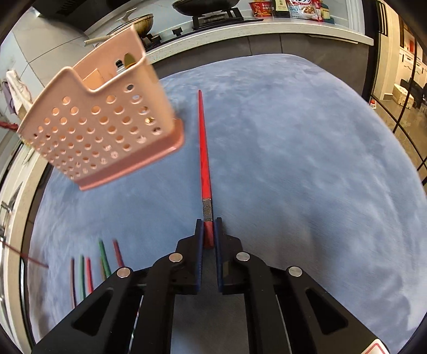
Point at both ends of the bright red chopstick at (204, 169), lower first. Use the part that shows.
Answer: (210, 248) and (199, 90)
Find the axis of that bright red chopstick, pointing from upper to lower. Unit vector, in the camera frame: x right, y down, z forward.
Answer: [0.08, 0.81, -0.58]
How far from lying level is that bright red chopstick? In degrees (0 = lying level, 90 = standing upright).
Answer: 1°
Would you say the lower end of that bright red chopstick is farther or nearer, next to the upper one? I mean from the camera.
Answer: nearer
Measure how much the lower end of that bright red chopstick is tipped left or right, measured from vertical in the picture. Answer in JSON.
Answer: {"direction": "right", "degrees": 4}
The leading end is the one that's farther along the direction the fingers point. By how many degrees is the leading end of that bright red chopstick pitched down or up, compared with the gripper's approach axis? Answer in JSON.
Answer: {"direction": "up", "degrees": 42}
